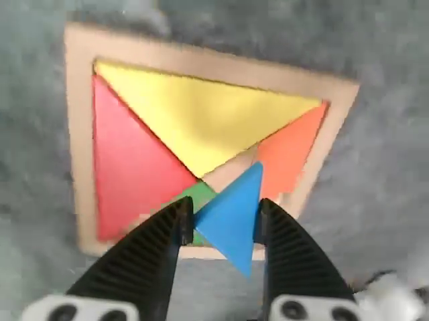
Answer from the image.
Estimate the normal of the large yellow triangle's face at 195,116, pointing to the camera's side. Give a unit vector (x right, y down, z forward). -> x=0.03, y=0.57, z=-0.82
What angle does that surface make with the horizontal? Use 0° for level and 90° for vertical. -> 3 degrees.
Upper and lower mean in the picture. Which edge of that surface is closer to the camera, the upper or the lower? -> The upper edge.
